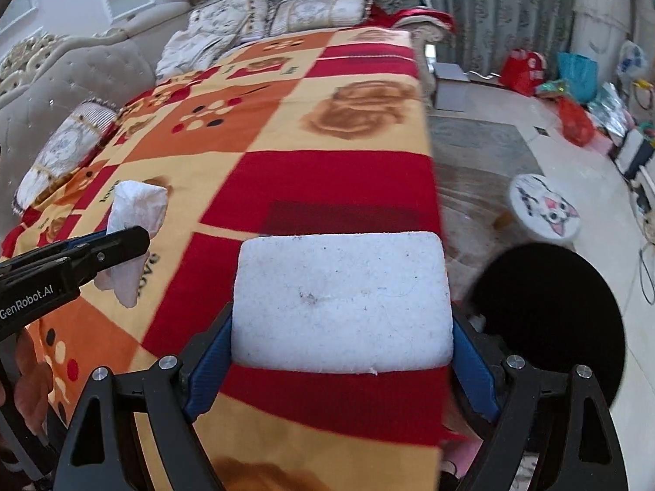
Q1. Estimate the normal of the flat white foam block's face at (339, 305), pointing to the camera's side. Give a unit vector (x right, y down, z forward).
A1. x=-0.10, y=-0.39, z=-0.91

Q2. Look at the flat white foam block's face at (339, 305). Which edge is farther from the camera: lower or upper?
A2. Upper

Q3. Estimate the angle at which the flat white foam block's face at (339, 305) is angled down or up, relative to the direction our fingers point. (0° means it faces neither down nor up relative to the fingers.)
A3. Up by 40 degrees

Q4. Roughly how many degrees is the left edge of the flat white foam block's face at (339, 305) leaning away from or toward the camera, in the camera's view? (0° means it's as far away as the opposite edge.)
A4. Away by 4 degrees

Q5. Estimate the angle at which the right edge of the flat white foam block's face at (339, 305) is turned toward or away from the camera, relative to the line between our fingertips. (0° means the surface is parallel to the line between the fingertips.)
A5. Toward by 4 degrees

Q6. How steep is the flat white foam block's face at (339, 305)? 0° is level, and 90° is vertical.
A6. 11 degrees

